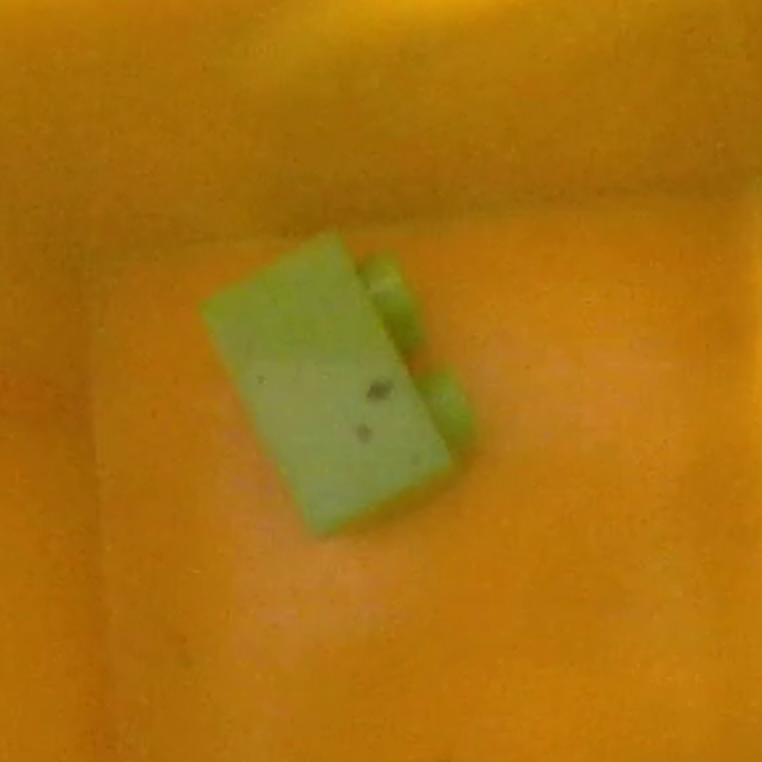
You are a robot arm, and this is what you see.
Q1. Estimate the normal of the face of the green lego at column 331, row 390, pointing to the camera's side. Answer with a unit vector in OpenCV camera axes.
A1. (-0.11, -0.12, -0.99)

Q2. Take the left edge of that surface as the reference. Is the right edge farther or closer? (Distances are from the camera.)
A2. Closer.

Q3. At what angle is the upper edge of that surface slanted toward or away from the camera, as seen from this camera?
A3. Away from the camera by 6 degrees.

